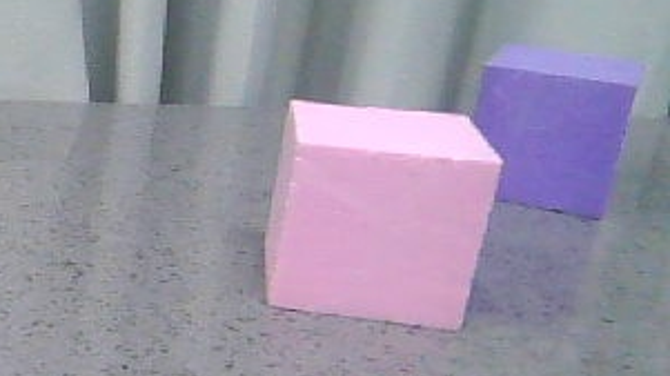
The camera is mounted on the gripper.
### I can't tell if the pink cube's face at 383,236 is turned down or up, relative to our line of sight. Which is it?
down

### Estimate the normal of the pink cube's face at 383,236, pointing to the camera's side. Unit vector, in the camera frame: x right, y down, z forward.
[0.06, 0.30, -0.95]

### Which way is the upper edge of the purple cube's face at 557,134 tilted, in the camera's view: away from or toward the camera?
toward

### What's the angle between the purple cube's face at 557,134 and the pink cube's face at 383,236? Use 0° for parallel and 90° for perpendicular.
19 degrees

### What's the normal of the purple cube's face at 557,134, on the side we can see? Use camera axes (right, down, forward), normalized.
[-0.26, 0.24, -0.93]

